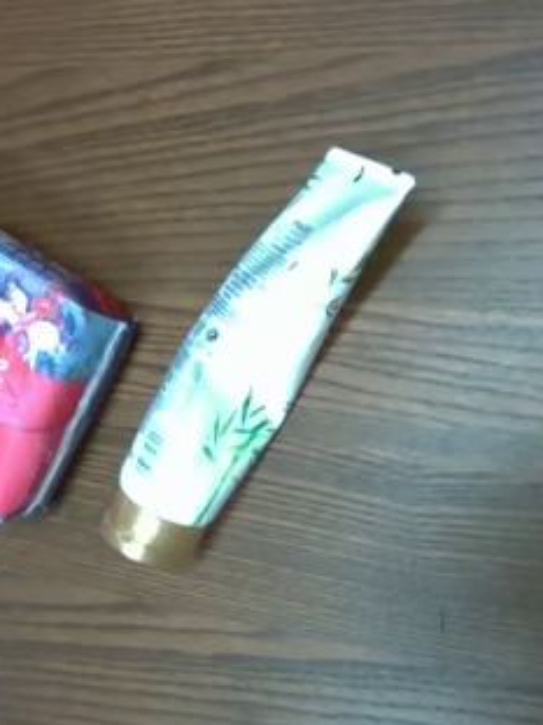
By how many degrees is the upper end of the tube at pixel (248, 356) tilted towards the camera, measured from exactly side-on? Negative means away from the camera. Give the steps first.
Ends: upper (369, 149); lower (130, 558)
Axis, lower to upper (right, down, forward): (0.51, -0.85, -0.11)
Result: 8
